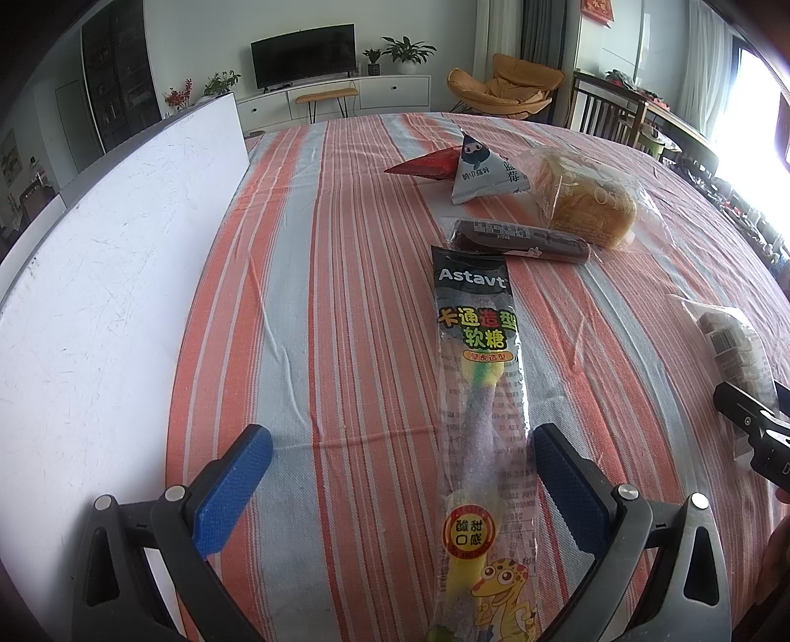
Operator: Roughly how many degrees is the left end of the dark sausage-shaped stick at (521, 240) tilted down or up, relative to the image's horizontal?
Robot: 8° up
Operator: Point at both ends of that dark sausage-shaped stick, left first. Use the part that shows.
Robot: (452, 232) and (589, 251)
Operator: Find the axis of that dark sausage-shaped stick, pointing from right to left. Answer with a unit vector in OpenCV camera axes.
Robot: x=-1.00, y=-0.02, z=-0.05
